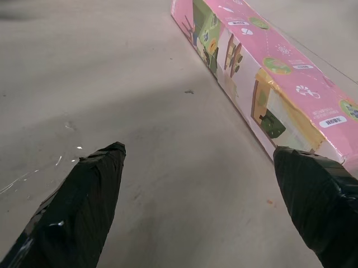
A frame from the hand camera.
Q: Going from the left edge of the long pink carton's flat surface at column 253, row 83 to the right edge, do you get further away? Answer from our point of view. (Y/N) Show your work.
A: Normal (right, down, forward): [-0.92, 0.18, -0.36]
Result: N
